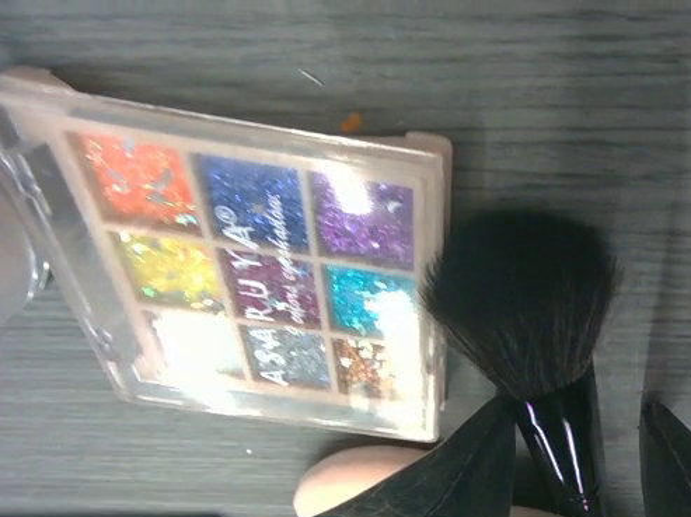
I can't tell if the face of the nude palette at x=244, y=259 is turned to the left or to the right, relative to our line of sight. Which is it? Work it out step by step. Normal (right, down, forward): [-0.31, 0.57, -0.76]
Result: left
